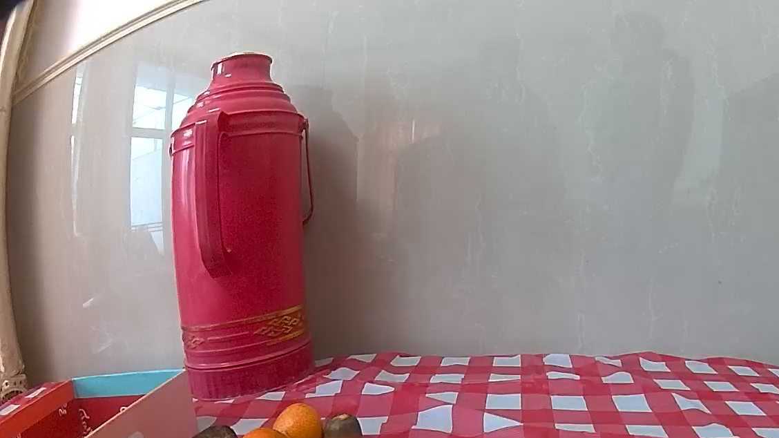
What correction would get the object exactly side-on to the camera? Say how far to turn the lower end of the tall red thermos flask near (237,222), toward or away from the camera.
turn it 1° toward the camera
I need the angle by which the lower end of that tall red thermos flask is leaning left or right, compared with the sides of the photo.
2° right
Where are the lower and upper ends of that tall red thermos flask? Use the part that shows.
(254,392) and (244,53)
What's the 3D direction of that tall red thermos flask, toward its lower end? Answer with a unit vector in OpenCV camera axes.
(0.02, 1.00, 0.03)
